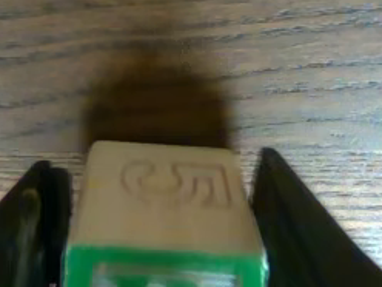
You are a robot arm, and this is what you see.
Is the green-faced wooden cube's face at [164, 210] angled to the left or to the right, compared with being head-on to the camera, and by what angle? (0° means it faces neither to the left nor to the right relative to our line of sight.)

8° right

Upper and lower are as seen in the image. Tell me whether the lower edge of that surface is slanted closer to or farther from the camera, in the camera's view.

closer

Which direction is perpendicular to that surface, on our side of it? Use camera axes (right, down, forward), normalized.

[0.11, -0.84, -0.53]

